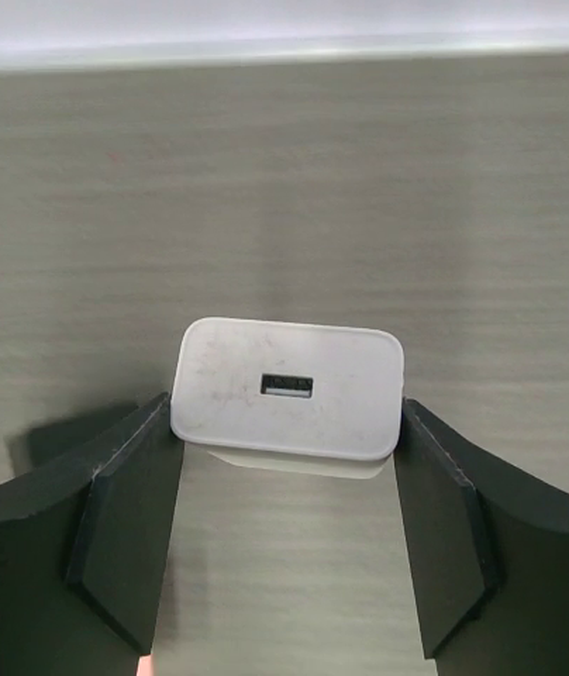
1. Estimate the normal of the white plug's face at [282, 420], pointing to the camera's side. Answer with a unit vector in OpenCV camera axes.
[-0.15, -0.31, -0.94]
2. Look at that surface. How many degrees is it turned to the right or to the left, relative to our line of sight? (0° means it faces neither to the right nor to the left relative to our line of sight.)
9 degrees to the left
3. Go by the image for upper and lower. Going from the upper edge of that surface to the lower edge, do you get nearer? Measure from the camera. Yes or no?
yes
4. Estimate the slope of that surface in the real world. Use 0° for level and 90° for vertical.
16 degrees
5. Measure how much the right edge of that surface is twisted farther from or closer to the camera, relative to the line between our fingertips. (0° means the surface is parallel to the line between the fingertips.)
7 degrees closer to the camera
